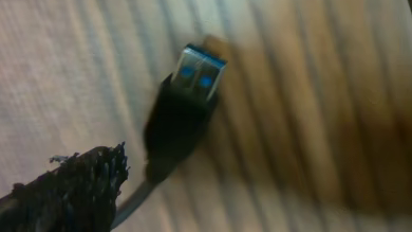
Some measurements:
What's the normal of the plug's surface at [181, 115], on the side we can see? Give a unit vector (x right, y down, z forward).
x=-0.36, y=0.45, z=-0.82
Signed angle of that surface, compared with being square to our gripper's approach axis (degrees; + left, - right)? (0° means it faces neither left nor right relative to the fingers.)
8
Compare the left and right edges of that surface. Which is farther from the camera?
Left
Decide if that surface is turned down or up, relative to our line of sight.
Down
